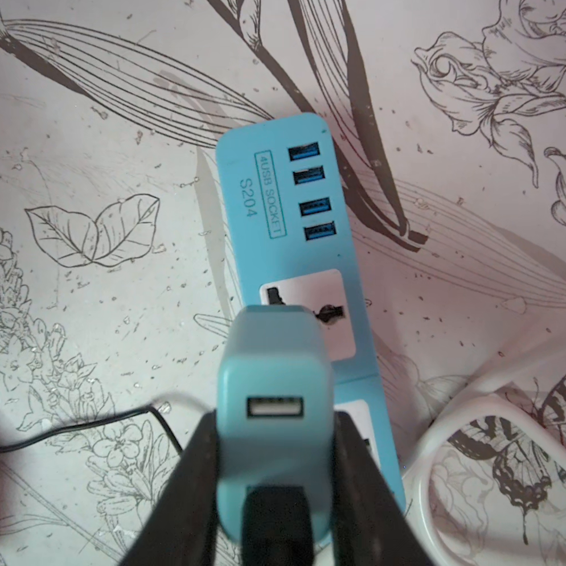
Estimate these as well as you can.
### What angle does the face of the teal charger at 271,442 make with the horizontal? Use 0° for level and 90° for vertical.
1°.

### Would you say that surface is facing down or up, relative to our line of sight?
Down.

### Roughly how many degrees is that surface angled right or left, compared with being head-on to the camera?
0°.

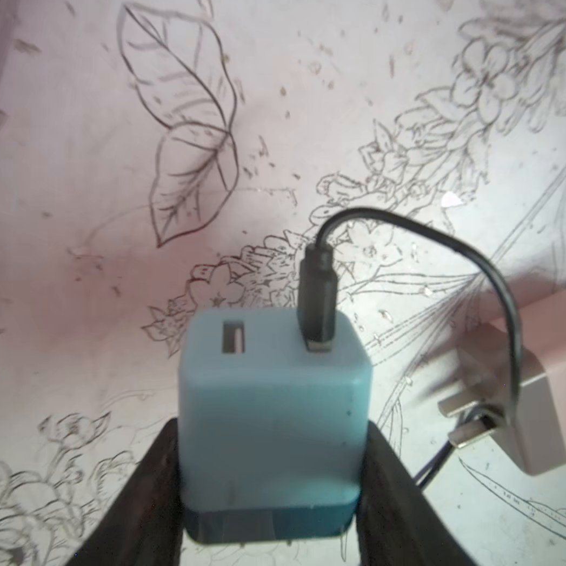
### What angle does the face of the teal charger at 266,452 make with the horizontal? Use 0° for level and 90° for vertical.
2°.

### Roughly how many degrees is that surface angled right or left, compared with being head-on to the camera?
4° right.

